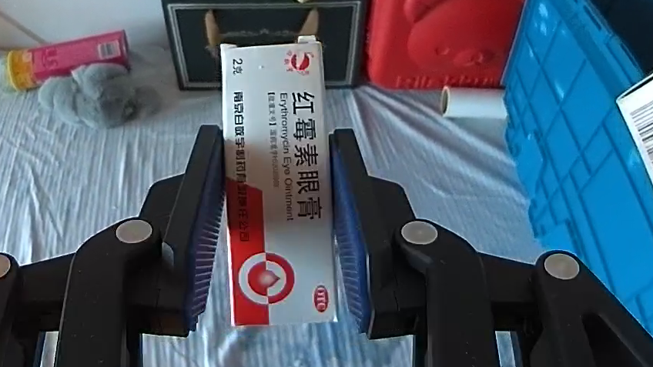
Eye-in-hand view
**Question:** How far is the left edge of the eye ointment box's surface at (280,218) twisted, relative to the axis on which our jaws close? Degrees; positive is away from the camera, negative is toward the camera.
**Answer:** 0

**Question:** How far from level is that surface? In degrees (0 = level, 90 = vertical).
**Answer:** 33 deg

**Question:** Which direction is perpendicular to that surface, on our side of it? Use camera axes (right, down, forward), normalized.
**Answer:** x=0.11, y=0.01, z=-0.99

